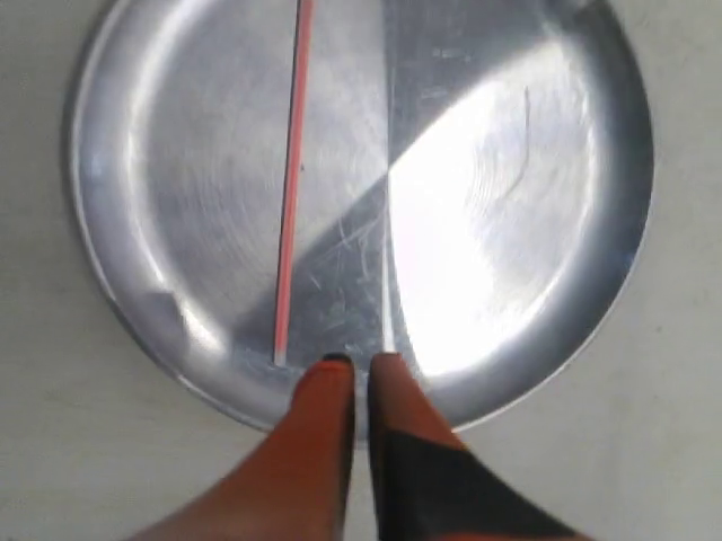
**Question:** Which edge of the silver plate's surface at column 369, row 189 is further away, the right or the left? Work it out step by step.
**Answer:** Normal (right, down, forward): [0.21, 0.16, -0.96]
Result: The right edge

